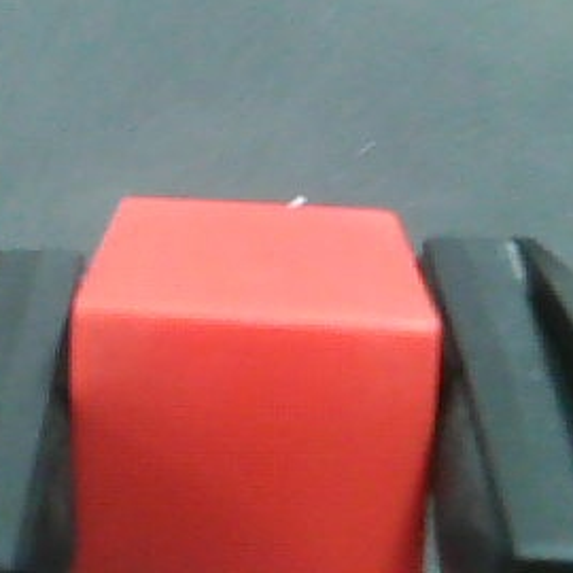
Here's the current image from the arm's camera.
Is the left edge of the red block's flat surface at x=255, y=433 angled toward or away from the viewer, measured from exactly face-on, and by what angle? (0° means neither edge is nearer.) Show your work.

Normal (right, down, forward): x=0.05, y=0.44, z=-0.90
Result: 1 degree toward

